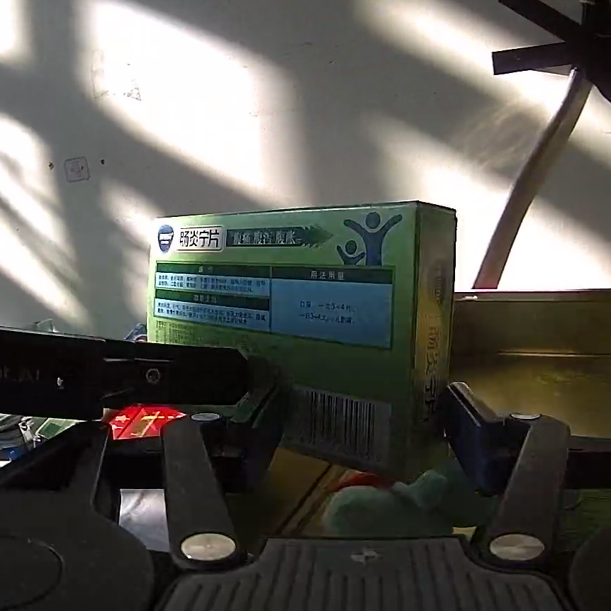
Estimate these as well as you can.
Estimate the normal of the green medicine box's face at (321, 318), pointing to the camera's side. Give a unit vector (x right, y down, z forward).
[-0.63, 0.00, -0.77]
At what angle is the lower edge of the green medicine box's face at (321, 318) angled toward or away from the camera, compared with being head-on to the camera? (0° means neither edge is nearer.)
1° away
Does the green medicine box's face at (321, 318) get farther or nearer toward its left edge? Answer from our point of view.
Farther
